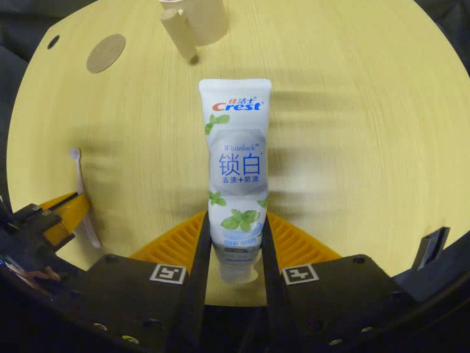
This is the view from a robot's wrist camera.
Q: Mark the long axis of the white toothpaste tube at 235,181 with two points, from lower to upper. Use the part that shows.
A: 235,283 and 236,78
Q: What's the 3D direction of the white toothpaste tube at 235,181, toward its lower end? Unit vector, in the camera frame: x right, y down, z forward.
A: x=-0.01, y=0.99, z=0.15
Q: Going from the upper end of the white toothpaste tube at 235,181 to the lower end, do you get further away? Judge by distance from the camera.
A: Yep
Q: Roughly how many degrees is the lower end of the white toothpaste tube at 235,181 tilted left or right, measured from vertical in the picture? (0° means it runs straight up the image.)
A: 0 degrees
